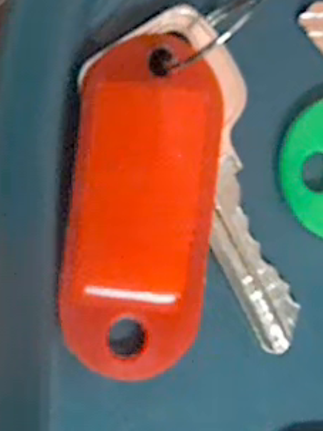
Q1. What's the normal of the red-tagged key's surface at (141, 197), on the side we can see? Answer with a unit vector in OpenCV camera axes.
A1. x=0.17, y=0.10, z=-0.98

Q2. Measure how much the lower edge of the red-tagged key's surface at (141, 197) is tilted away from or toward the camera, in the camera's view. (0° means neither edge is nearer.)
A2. 4° away from the camera

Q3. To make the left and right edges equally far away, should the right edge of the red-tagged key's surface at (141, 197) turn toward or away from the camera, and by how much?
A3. turn it 9° toward the camera

